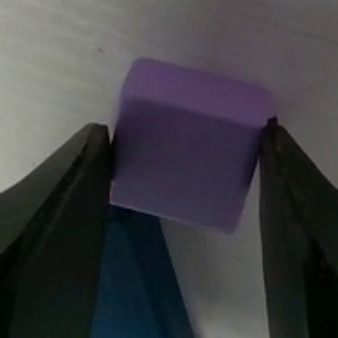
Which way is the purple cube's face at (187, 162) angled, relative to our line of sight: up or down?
Down.
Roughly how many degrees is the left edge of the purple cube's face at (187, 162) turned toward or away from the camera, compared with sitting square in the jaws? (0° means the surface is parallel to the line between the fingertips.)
Away by 6 degrees.
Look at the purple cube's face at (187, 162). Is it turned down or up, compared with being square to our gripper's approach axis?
Up.
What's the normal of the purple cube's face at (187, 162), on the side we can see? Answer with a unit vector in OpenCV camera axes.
(-0.17, 0.55, -0.82)
